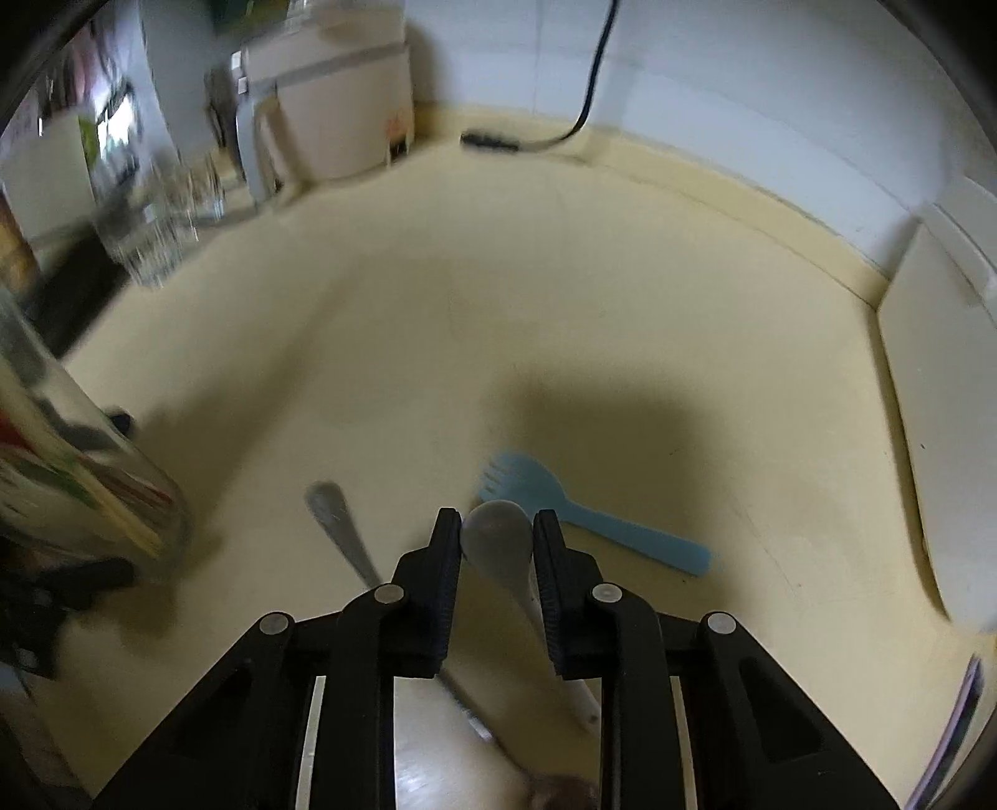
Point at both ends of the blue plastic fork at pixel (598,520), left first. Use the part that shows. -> (487,467) and (709,570)
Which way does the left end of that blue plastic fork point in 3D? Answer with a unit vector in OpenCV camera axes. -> (-0.89, -0.40, 0.23)
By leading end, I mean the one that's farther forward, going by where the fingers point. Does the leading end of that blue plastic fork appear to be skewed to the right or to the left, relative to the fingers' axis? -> left
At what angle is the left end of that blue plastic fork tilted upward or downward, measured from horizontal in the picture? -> 25° up
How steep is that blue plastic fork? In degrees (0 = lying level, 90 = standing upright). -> 0°
